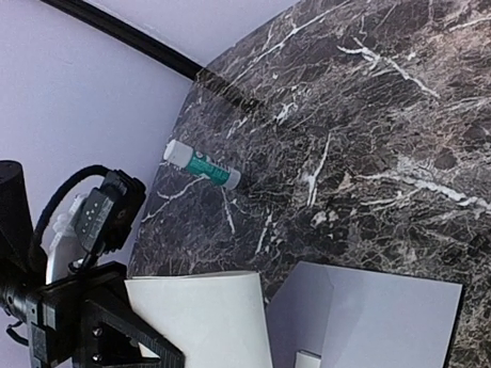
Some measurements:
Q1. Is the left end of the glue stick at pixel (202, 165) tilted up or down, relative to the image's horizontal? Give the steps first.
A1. Ends: left (166, 148); right (238, 183)
Result: up

